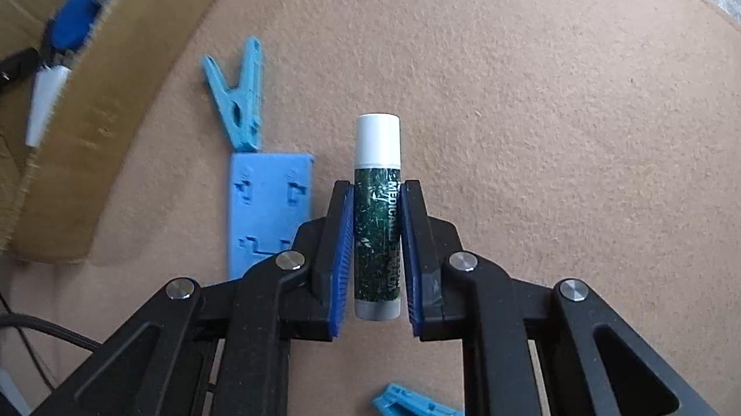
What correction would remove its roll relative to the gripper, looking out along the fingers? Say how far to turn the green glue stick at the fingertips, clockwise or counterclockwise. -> 0°
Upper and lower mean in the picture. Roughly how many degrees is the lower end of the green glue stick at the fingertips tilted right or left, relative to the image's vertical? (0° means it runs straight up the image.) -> 0°
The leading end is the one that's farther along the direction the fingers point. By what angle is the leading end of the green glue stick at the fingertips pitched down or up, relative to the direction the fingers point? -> up by 61°
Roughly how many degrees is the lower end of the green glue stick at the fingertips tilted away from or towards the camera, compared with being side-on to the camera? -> away by 5°
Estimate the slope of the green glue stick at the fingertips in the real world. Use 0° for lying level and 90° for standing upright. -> 6°
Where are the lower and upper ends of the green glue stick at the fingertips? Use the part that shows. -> x=377, y=320 and x=377, y=113
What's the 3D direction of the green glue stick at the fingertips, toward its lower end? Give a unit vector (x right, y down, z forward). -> [-0.01, 1.00, 0.05]
